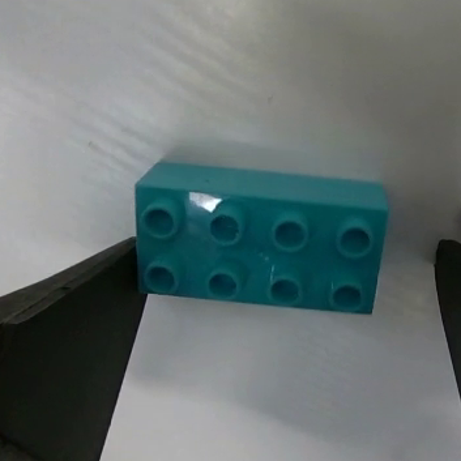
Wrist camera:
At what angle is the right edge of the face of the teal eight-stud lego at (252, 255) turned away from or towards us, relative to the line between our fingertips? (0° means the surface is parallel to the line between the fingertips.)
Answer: 1 degree towards
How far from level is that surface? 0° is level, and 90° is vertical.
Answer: 3 degrees
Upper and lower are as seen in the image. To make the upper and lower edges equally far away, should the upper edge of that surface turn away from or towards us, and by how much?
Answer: turn it 25 degrees away from us
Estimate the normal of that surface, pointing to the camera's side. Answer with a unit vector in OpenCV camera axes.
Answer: [-0.16, 0.38, -0.91]
